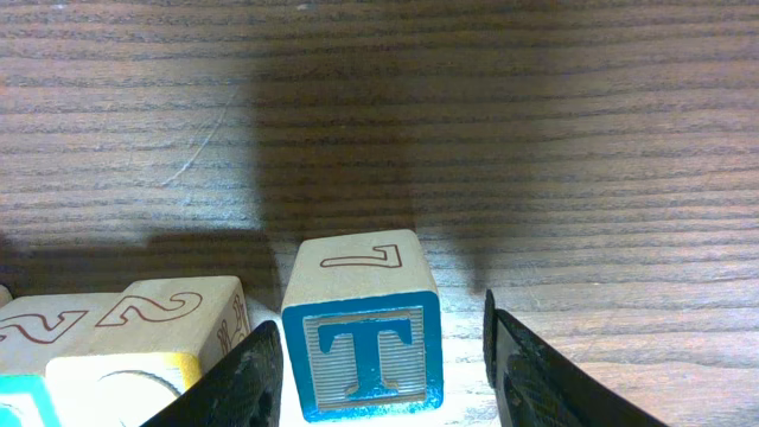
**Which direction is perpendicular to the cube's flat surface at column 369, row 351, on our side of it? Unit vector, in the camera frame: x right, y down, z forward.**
[0.04, 0.26, -0.97]

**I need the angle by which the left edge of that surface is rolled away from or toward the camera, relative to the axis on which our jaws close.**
toward by 2 degrees

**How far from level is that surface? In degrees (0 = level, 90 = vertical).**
5 degrees

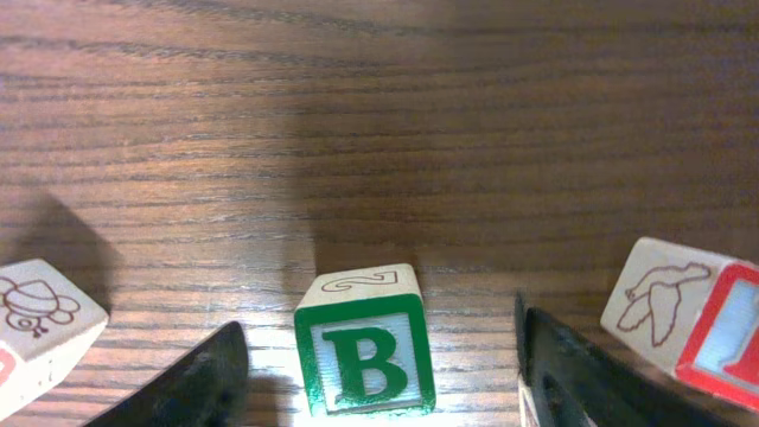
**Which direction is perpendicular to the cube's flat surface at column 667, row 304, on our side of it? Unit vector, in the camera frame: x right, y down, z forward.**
[-0.93, -0.35, -0.04]

